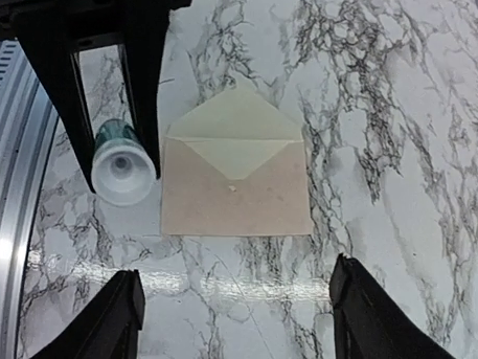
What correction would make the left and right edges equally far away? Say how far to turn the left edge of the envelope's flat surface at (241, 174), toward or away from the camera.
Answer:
turn it 7 degrees away from the camera
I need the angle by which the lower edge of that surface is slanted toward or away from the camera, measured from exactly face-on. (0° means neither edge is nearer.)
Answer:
17 degrees toward
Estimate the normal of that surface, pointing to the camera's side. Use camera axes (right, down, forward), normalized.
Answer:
(0.12, -0.28, -0.95)
